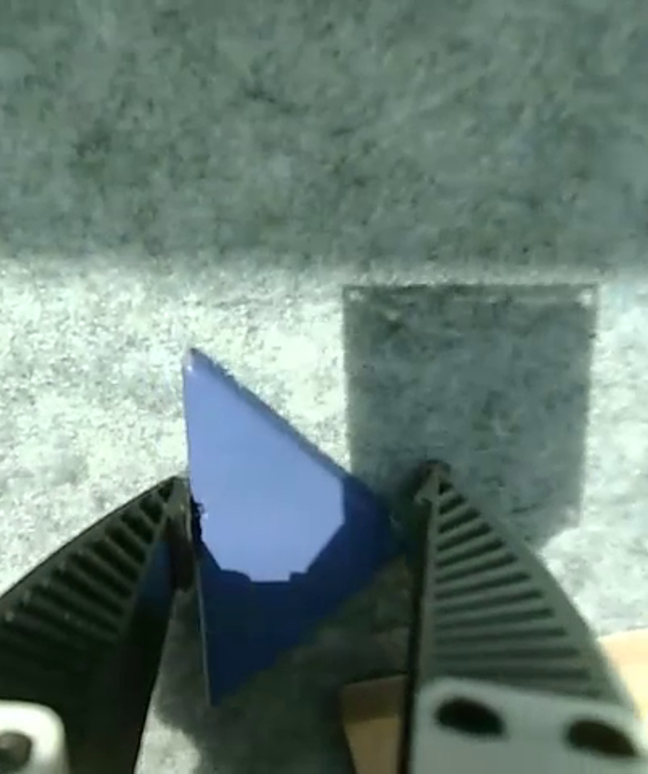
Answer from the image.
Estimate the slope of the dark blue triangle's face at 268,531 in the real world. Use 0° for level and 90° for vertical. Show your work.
Normal (right, down, forward): [0.13, 0.31, -0.94]
Up: [0.10, 0.40, -0.91]
Result: 5°.
